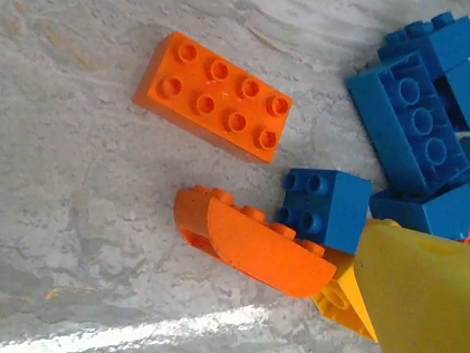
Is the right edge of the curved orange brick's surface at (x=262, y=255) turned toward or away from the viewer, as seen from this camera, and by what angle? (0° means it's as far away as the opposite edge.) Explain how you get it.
Normal (right, down, forward): x=0.47, y=0.08, z=-0.88
Result: 31 degrees away.
